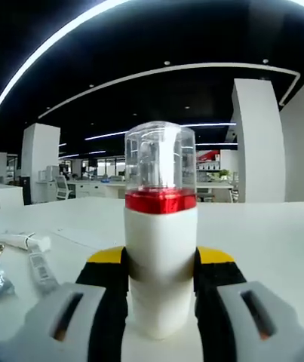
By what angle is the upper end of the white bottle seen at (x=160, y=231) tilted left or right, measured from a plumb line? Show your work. Ends: upper (x=160, y=121); lower (x=159, y=338)
Axis, lower to upper (right, down, forward): (0.01, -1.00, 0.01)
Up: (0.00, -1.00, -0.05)
Result: 0 deg.
